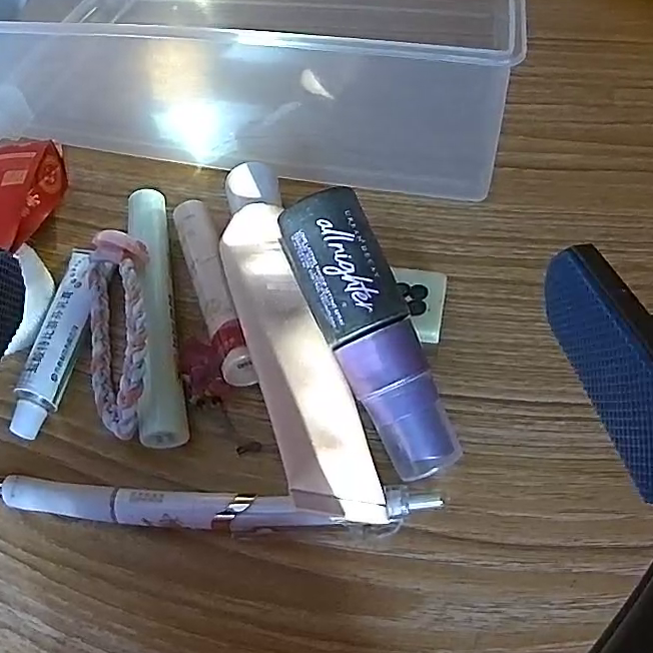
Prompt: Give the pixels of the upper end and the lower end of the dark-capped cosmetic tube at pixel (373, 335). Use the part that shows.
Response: (313, 194) and (434, 475)

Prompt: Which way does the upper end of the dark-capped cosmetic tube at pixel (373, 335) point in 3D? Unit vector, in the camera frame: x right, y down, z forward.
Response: (-0.38, -0.92, 0.08)

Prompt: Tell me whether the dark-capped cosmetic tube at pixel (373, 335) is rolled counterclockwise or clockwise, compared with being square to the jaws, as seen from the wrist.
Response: Counterclockwise

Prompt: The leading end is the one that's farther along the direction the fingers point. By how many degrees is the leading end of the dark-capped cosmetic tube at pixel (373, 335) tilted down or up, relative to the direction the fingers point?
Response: 46 deg up

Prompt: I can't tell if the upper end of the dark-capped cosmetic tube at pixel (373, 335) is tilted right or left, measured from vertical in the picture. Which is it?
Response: Left

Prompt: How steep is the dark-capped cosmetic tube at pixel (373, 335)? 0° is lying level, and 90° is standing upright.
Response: 25 deg

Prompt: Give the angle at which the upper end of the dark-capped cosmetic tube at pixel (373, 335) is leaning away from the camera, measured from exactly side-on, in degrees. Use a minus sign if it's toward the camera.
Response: 2

